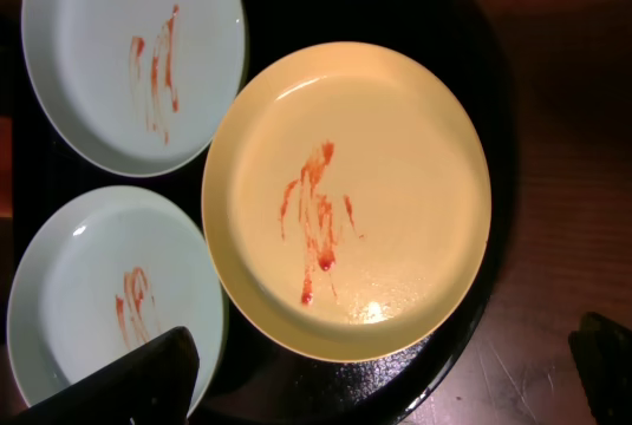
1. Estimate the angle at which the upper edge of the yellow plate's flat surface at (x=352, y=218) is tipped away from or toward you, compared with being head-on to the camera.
3° toward.
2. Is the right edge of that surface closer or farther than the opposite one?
Closer.
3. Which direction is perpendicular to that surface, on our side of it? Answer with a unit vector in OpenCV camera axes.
(-0.47, 0.04, -0.88)
